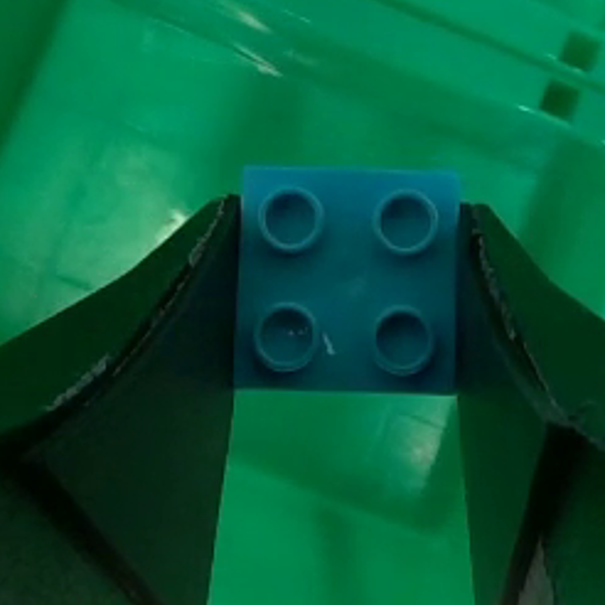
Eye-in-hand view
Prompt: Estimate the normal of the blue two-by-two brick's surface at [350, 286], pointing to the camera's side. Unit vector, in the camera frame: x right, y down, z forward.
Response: x=-0.07, y=0.01, z=-1.00

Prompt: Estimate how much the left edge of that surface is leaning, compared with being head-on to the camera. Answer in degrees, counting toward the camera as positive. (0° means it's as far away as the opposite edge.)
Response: -1

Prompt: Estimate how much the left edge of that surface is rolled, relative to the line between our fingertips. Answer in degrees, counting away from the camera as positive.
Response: -1

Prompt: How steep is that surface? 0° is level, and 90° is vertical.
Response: 9°

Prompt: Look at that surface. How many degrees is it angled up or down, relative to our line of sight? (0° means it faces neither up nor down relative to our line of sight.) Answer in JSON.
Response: {"direction": "none", "degrees": 0}

